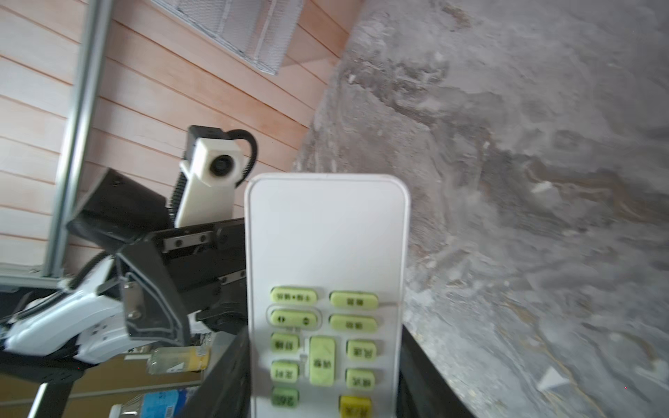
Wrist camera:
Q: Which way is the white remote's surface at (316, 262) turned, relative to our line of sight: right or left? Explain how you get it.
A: Normal (right, down, forward): (-0.08, 0.15, -0.99)
Result: Left.
